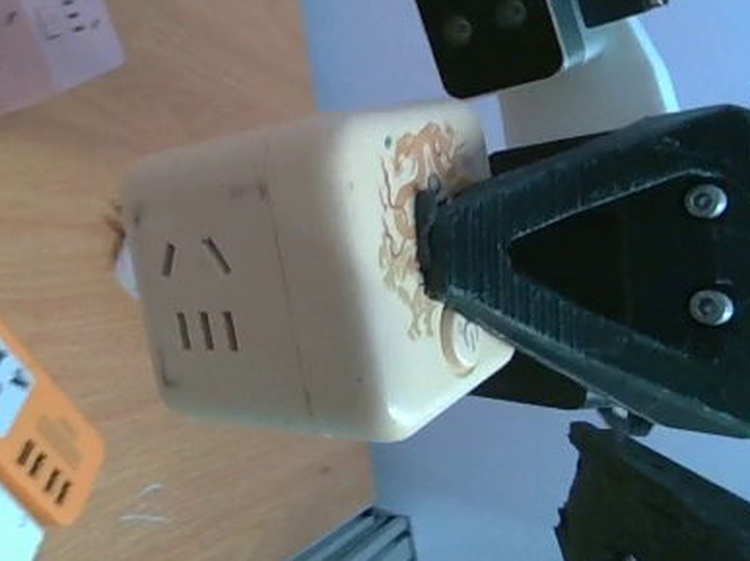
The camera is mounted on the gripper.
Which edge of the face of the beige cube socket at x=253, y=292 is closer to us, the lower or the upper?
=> The upper edge
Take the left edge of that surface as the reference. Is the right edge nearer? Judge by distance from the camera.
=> Yep
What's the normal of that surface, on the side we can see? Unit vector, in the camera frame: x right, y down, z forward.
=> [-0.45, 0.23, -0.86]
